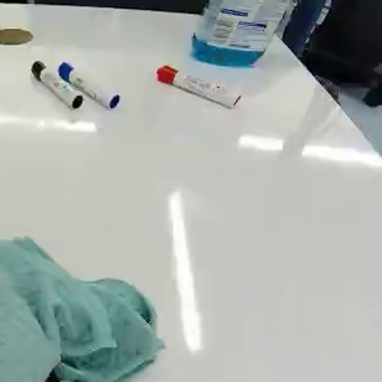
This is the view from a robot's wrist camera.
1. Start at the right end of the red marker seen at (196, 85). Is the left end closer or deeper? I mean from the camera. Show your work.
Ends: left (156, 71); right (237, 101)
Axis, right to left (right, down, forward): (-0.84, -0.52, 0.15)
Result: deeper
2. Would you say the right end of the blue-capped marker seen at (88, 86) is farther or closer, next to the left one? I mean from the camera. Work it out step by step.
Ends: right (116, 106); left (59, 66)
Axis, left to right (right, down, forward): (0.69, 0.63, -0.35)
Result: closer
